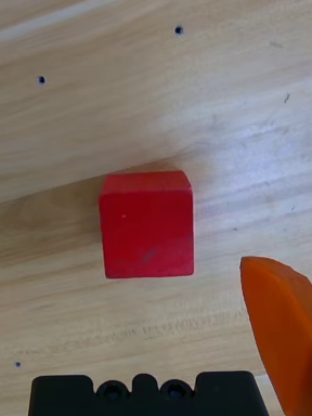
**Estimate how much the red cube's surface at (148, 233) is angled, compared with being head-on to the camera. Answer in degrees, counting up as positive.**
-19

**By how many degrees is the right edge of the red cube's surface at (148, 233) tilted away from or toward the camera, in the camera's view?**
away from the camera by 2°

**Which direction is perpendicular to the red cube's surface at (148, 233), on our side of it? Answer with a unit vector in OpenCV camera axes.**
x=0.05, y=0.28, z=-0.96

